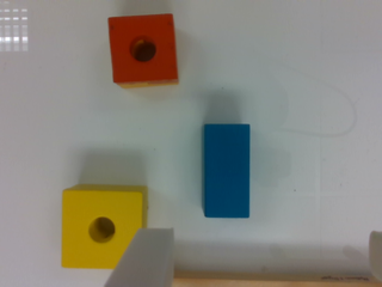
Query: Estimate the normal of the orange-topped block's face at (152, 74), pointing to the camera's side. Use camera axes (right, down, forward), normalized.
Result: x=-0.01, y=0.05, z=-1.00
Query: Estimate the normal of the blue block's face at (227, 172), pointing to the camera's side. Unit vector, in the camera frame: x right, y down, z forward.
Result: x=-0.01, y=0.04, z=-1.00
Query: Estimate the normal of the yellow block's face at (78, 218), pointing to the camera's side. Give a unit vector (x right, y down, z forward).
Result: x=-0.01, y=0.03, z=-1.00
